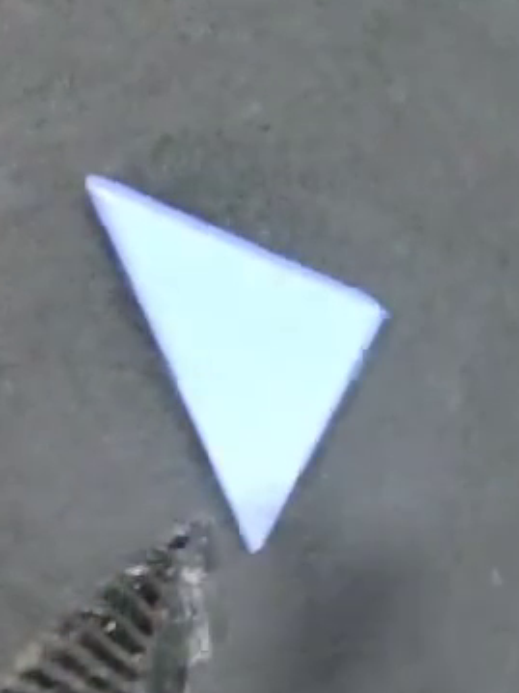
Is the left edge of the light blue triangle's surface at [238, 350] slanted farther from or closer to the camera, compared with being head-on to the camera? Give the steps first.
Normal (right, down, forward): (0.19, 0.35, -0.92)
Result: closer
